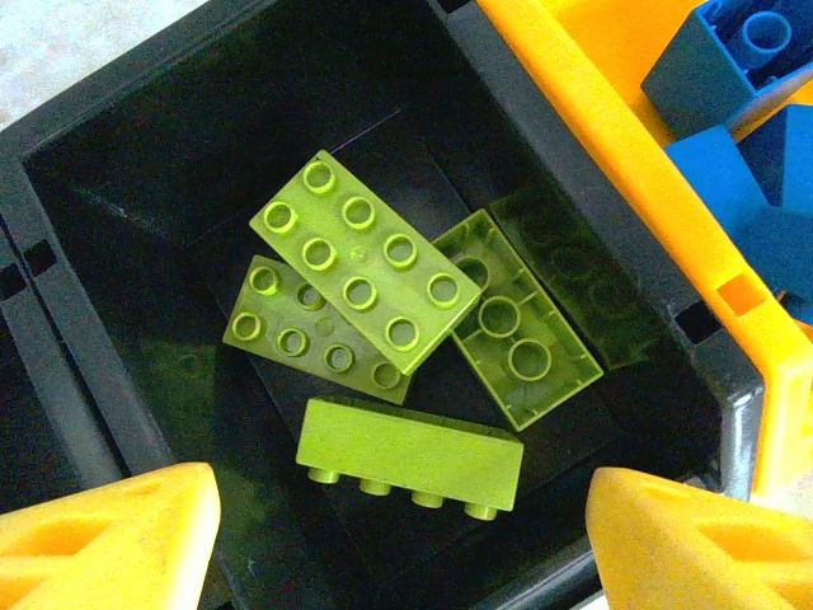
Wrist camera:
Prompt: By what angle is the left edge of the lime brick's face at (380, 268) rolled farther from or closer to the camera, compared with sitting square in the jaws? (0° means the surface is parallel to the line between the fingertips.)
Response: 4 degrees farther from the camera

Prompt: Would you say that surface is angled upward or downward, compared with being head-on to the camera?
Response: Upward

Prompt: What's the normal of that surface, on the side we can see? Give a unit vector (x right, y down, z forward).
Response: x=-0.05, y=-0.16, z=-0.99

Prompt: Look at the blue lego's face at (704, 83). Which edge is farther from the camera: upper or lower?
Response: The lower edge

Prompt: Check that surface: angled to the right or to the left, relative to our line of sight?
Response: To the left

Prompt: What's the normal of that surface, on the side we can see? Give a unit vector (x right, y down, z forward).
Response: x=-0.89, y=0.46, z=-0.05

